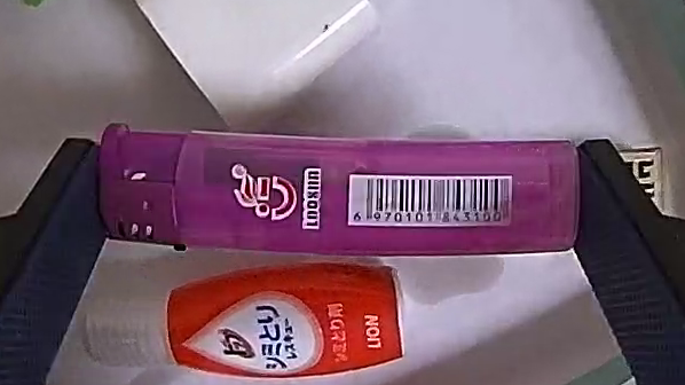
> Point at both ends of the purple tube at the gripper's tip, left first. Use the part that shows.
(97, 179) and (578, 199)
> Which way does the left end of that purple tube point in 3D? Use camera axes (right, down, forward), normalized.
[-1.00, -0.04, -0.02]
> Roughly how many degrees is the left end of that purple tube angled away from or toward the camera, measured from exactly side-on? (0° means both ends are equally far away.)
Toward by 1°.
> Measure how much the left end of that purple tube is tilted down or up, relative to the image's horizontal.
Up by 2°.
